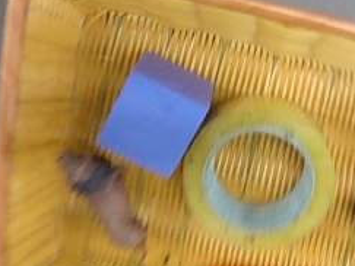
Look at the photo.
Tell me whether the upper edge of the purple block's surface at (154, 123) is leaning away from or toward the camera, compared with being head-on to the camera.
toward the camera

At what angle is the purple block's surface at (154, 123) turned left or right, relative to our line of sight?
left by 10 deg

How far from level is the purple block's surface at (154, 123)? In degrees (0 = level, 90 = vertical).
4 deg

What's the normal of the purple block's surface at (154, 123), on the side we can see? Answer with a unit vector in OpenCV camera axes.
[-0.13, 0.31, -0.94]

